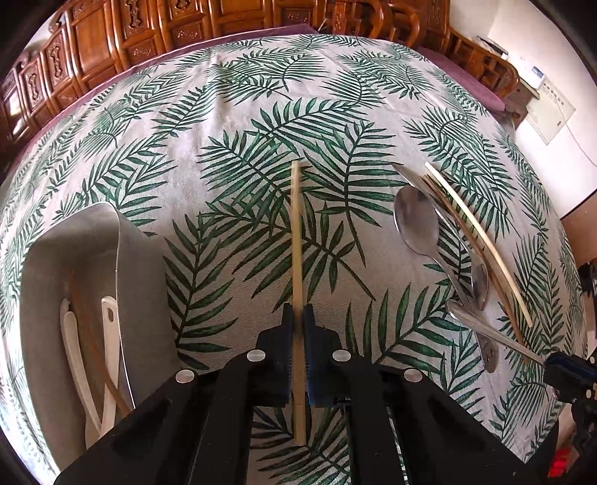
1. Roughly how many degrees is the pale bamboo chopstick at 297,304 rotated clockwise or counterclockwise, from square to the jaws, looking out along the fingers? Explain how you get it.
Ends: upper 294,160; lower 301,445
Axis, lower to upper (right, down, forward): [-0.02, -0.91, 0.41]
Fingers: [-0.01, -0.22, 0.98]
Result: 2° CCW.
